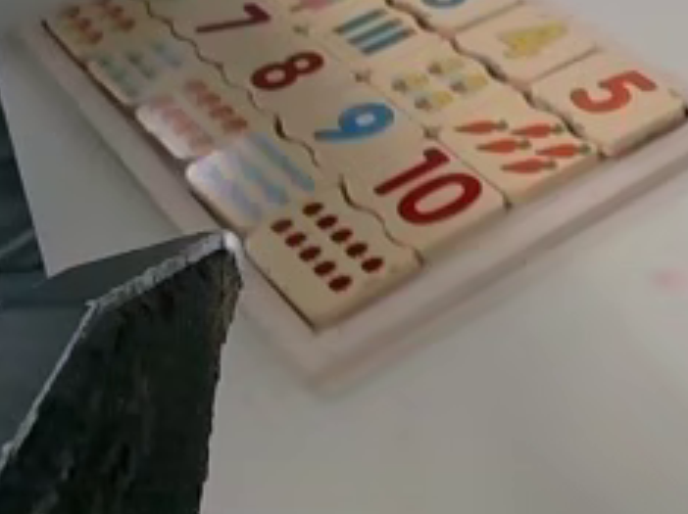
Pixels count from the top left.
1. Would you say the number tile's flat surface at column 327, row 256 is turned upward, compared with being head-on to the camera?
Yes.
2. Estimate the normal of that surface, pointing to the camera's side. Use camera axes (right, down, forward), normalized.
x=-0.23, y=-0.70, z=-0.68
